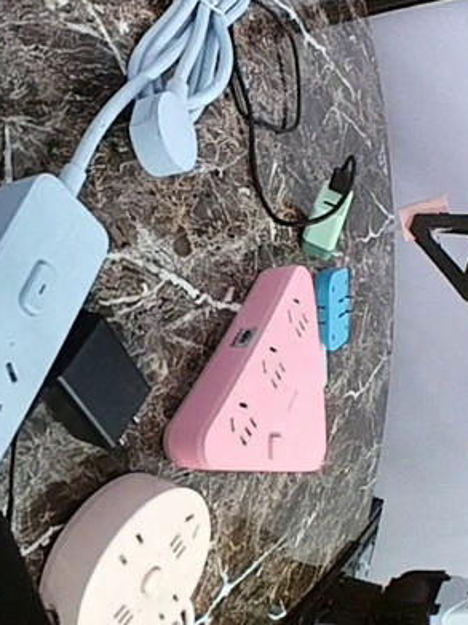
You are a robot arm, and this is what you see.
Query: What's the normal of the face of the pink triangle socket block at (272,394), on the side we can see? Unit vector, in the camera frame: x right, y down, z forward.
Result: x=0.79, y=-0.09, z=-0.61
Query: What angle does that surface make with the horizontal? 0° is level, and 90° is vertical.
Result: 12 degrees.
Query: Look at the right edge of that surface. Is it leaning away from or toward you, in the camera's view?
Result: Away.
